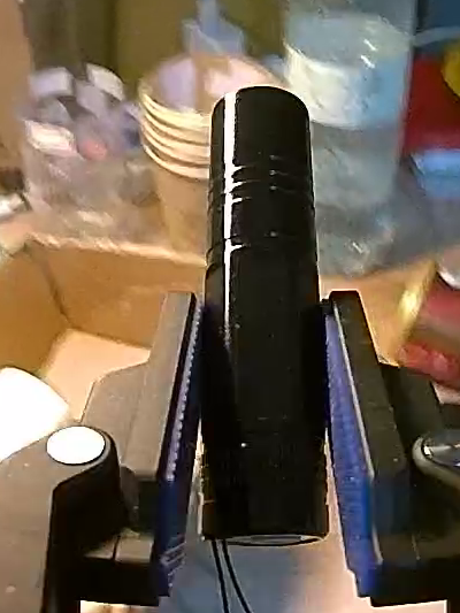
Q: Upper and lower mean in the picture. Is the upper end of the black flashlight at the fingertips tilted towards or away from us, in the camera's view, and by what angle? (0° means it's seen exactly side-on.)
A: 24° away from us.
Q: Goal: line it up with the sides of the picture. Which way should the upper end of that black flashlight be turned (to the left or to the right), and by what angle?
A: Turn it 1° to the right.
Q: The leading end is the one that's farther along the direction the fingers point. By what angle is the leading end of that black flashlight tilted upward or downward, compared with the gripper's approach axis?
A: 38° upward.
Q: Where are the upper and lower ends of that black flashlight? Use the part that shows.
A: x=260, y=86 and x=264, y=544
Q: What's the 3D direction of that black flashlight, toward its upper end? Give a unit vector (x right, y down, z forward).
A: (0.01, -0.93, 0.38)
